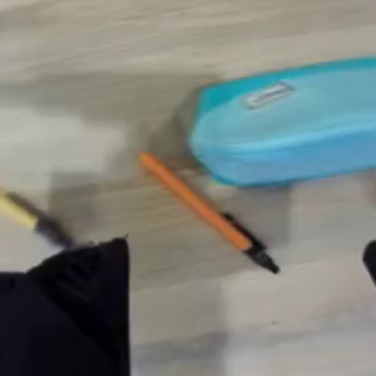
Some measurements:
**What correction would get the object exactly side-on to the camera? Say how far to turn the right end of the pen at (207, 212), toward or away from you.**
Turn it 14 deg toward me.

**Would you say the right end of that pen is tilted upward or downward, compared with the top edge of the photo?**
Downward.

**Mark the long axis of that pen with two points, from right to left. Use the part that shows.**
(279, 270) and (139, 155)

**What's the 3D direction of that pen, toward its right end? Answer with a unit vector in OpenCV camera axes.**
x=0.76, y=0.63, z=0.18

